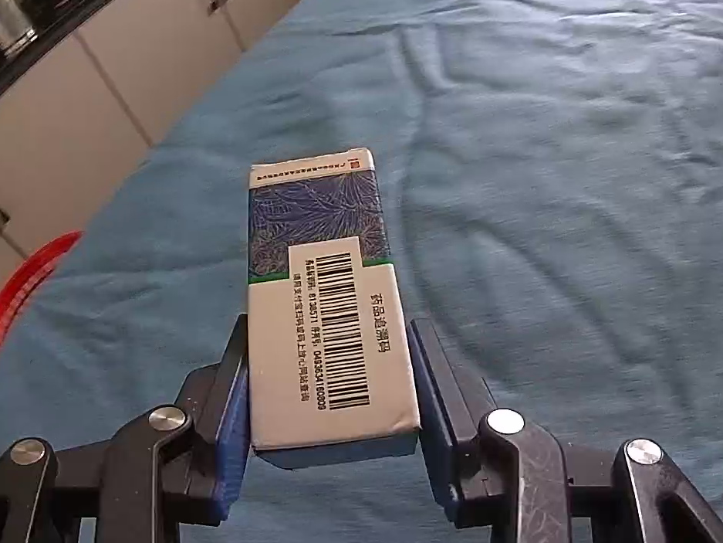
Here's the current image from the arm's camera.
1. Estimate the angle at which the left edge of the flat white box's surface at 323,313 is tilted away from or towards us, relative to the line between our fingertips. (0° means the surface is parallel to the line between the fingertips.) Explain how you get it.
Normal (right, down, forward): [-0.06, -0.50, -0.87]
Line between the fingertips: [1.00, 0.00, 0.07]
Result: away from us by 7°
